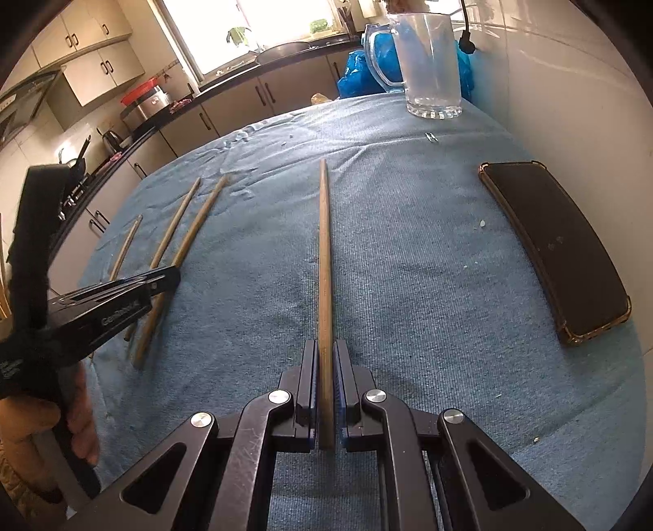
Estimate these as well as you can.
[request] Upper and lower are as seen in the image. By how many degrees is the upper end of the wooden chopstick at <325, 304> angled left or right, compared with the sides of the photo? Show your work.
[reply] Ends: upper <323, 159>; lower <326, 449>
Result: 1 degree left
